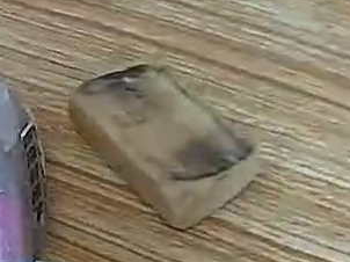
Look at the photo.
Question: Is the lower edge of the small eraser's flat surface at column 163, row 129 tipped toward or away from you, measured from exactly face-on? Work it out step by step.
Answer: Normal (right, down, forward): x=0.06, y=-0.67, z=-0.74
Result: Toward

